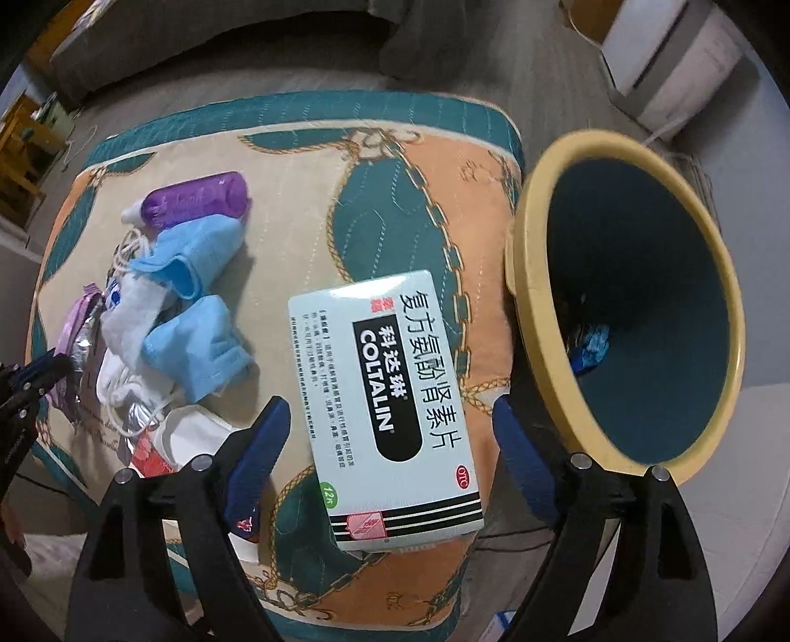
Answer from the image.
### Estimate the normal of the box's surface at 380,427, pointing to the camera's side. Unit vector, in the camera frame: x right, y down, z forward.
x=-0.01, y=-0.21, z=-0.98

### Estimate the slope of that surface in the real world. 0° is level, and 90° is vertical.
1 degree

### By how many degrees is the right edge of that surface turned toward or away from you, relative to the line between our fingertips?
2 degrees toward me

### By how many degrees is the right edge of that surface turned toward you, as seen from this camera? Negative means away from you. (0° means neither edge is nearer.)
4

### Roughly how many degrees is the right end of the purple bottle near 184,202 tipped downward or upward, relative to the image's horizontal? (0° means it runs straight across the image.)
14 degrees upward

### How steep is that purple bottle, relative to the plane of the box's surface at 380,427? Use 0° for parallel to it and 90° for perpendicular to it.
1 degree

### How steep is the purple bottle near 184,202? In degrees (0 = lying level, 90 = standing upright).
1 degree

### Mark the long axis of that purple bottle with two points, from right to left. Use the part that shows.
248,188 and 121,221

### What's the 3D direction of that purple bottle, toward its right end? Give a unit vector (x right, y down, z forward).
x=1.00, y=0.01, z=-0.04

